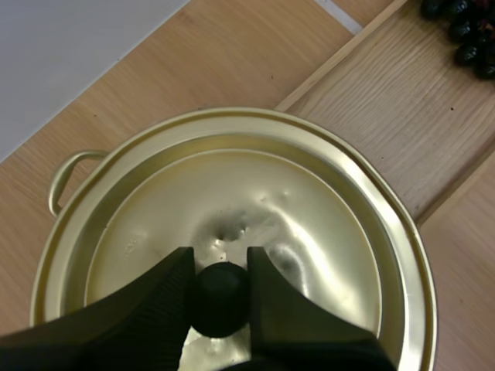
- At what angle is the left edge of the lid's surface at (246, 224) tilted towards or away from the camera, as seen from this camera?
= Away by 5 deg.
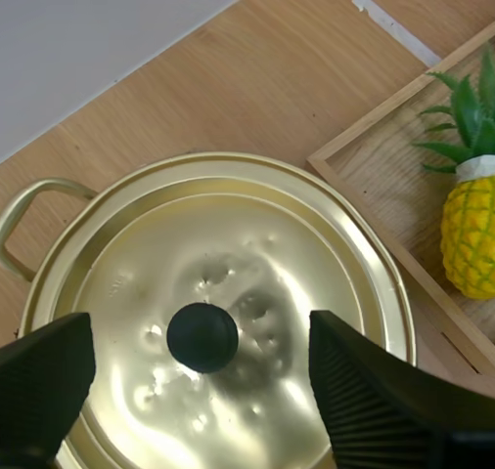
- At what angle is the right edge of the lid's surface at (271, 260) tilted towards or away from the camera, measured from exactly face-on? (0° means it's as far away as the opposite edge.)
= 0 deg.
